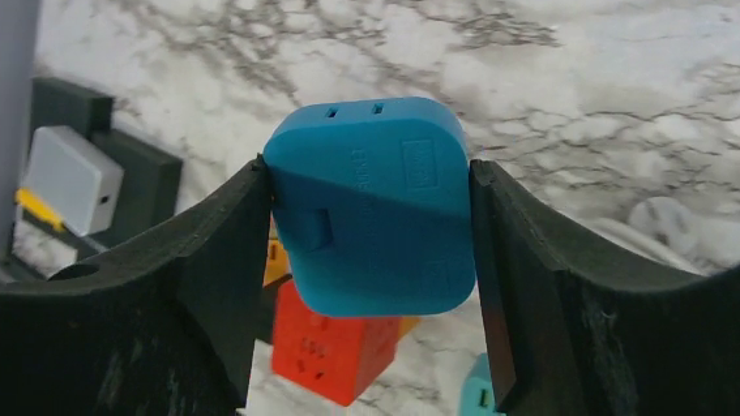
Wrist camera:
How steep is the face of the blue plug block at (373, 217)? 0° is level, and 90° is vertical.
28 deg
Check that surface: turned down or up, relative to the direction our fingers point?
up
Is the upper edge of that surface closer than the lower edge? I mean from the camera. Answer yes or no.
yes
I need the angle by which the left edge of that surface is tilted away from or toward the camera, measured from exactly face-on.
away by 10 deg
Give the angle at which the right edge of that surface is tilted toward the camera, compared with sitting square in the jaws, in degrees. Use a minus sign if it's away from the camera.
5
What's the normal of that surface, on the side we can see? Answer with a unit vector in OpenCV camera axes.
x=-0.15, y=0.54, z=-0.83
